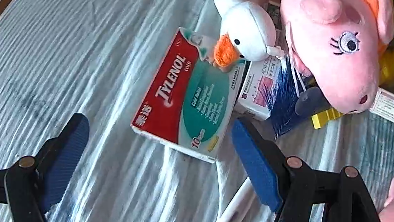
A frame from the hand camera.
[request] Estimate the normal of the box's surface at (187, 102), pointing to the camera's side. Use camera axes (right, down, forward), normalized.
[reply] x=0.14, y=-0.30, z=-0.94
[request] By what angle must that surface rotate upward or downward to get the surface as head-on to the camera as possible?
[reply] turn it 20° downward
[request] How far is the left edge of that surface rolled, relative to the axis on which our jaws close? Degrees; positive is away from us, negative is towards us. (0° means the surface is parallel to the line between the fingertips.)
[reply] 2
